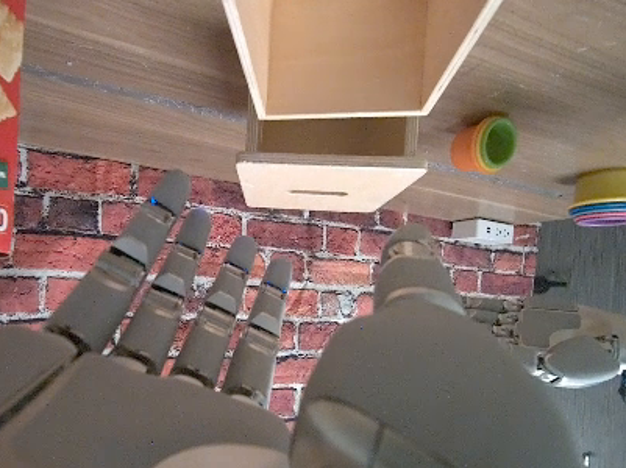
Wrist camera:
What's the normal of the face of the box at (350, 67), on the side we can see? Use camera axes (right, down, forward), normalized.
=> (-0.02, -0.16, -0.99)
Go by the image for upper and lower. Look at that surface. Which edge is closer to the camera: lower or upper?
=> lower
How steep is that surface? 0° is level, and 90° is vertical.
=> 89 deg
